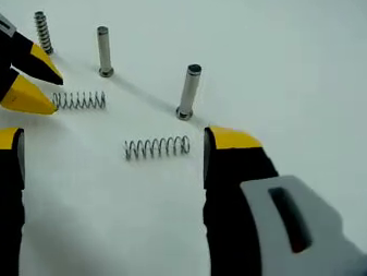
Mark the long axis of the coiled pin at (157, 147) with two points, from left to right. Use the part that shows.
(124, 150) and (189, 143)
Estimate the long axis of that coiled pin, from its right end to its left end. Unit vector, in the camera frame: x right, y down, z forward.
x=-0.95, y=0.11, z=-0.28
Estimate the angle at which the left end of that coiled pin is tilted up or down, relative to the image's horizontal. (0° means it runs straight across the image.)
Down by 6°
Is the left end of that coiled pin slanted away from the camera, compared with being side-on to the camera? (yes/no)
No
